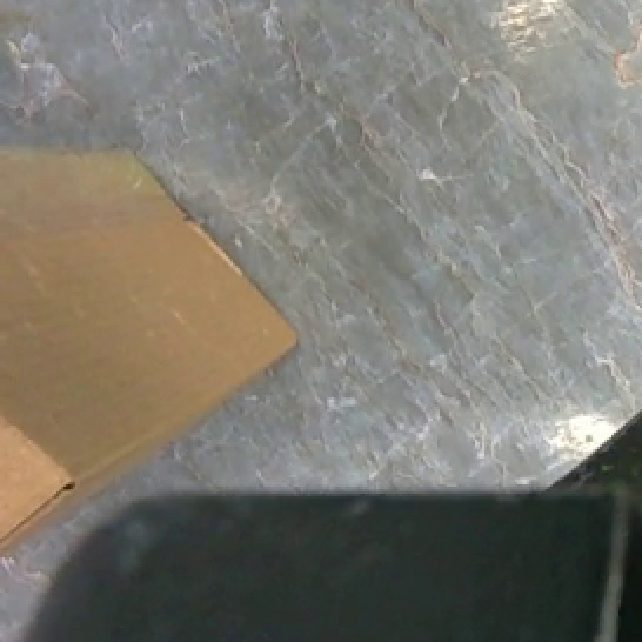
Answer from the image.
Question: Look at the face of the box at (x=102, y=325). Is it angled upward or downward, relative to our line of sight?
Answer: Upward.

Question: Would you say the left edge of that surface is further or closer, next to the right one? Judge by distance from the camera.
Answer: Closer.

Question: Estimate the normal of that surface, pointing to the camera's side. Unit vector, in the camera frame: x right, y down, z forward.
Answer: (0.74, -0.63, -0.23)

